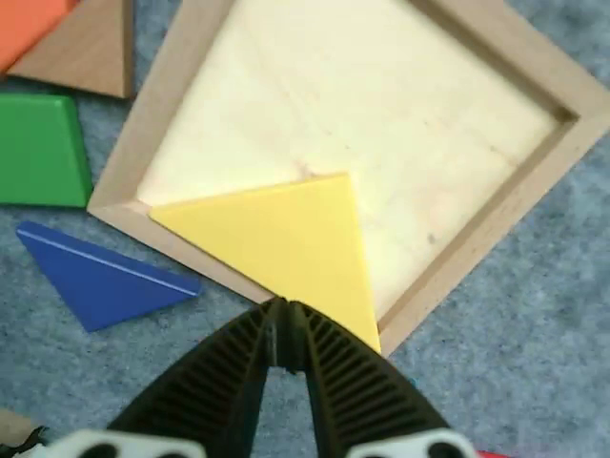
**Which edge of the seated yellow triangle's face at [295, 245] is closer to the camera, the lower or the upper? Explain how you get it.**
Normal (right, down, forward): [-0.03, 0.43, -0.90]
Result: upper

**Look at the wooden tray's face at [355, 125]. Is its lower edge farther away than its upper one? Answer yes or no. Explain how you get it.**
Normal (right, down, forward): [-0.02, 0.42, -0.91]
Result: yes

